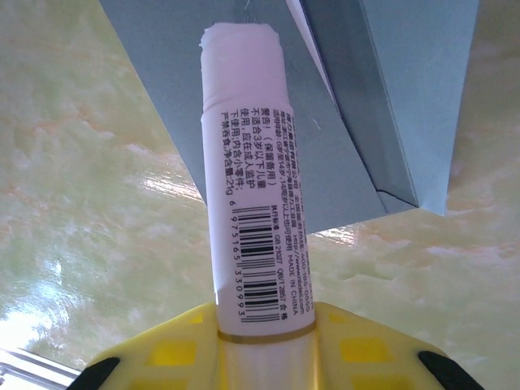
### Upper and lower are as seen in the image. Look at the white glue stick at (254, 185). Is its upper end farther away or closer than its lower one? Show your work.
Ends: upper (240, 22); lower (267, 343)
Axis, lower to upper (right, down, forward): (-0.08, -0.99, 0.11)
Result: farther away

